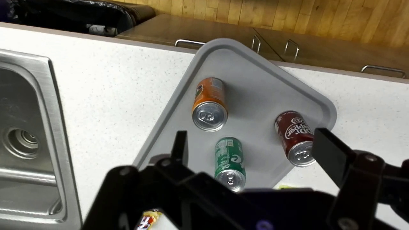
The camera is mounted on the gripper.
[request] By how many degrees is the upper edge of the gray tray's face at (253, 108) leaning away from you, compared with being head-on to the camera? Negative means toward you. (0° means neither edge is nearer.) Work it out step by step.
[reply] Normal (right, down, forward): (-0.04, 0.47, -0.88)
Result: -27
